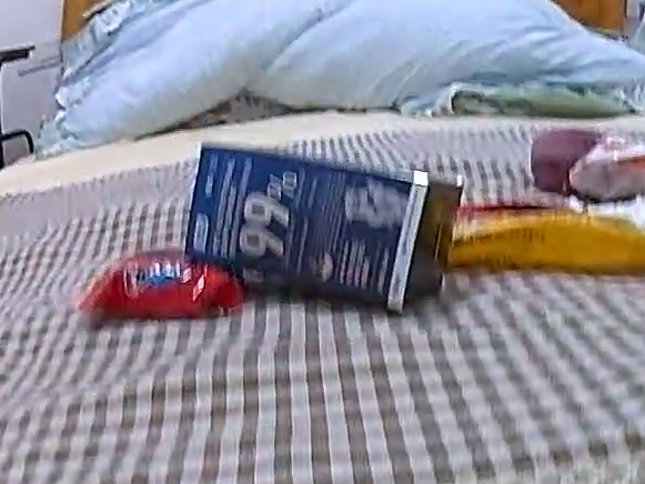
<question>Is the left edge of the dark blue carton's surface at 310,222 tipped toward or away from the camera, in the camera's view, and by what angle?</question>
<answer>28° away</answer>
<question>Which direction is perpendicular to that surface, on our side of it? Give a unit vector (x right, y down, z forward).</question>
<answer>[-0.46, 0.02, -0.89]</answer>
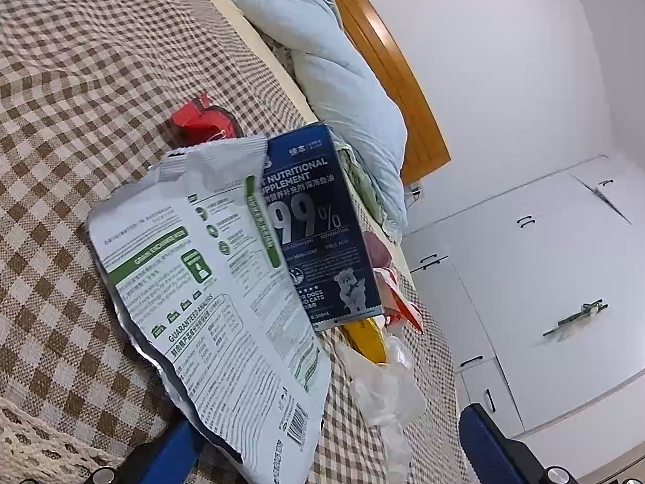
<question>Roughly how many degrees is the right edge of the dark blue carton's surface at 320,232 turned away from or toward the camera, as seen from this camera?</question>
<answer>1° toward</answer>
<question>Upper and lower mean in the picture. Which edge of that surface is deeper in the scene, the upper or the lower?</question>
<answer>lower</answer>
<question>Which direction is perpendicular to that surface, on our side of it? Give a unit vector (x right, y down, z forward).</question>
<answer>[-0.02, 0.24, -0.97]</answer>
